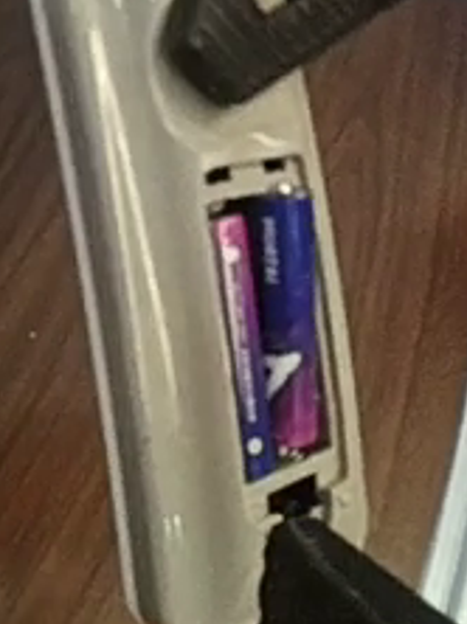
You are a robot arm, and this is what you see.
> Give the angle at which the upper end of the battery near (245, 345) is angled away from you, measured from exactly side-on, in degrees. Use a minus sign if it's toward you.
-7
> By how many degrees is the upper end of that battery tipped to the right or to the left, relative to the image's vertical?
7 degrees left
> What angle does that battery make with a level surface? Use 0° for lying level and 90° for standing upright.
35 degrees
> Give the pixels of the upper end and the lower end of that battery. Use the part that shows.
(226, 212) and (259, 478)
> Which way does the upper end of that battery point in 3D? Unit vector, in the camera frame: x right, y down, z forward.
x=-0.15, y=-0.99, z=-0.08
